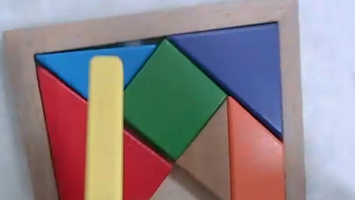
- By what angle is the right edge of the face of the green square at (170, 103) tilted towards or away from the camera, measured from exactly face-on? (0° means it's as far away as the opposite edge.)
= 14° away from the camera
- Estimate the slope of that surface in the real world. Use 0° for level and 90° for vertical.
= 1°
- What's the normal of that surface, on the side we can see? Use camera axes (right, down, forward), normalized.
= (0.26, 0.09, -0.96)
